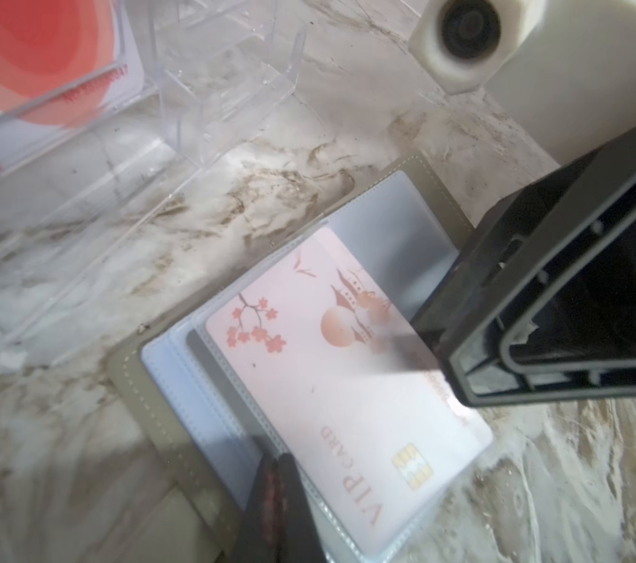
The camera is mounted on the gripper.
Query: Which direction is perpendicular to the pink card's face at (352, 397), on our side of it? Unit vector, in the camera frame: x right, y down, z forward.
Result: [0.20, -0.32, -0.93]
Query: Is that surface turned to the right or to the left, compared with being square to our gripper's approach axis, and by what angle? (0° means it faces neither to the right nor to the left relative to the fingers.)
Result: 6 deg to the right
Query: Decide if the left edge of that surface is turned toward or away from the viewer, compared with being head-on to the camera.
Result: toward the viewer
